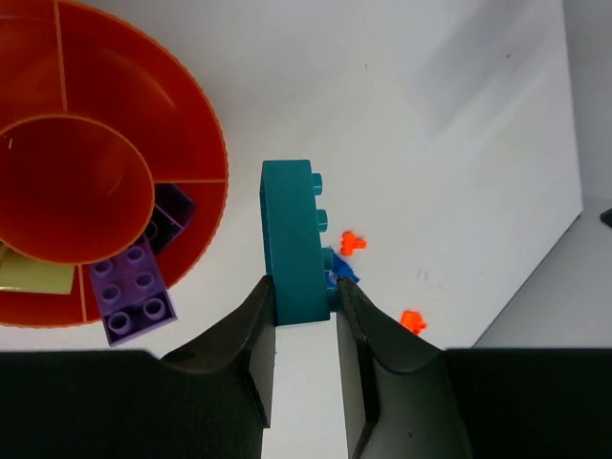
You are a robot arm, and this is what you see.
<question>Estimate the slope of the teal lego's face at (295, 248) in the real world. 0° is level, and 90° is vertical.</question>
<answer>44°</answer>
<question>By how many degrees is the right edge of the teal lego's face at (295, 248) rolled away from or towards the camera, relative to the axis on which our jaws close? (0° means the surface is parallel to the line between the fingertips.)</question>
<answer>away by 6°</answer>
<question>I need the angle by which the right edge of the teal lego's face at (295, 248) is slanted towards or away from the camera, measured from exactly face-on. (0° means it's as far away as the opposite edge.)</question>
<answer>away by 4°</answer>
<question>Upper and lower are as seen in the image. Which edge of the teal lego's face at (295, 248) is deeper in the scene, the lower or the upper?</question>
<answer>upper</answer>
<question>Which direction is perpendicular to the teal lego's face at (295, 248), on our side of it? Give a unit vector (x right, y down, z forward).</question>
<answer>(0.09, -0.30, -0.95)</answer>
